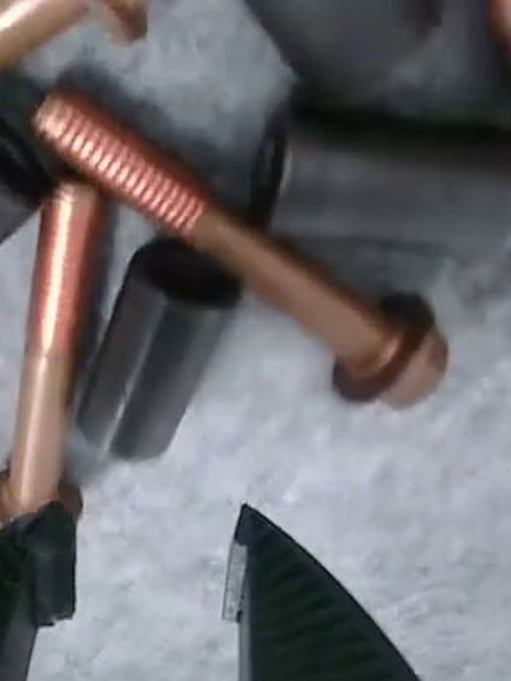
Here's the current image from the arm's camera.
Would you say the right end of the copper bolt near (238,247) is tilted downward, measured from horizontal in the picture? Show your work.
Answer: Ends: right (433,388); left (41,103)
Result: Yes.
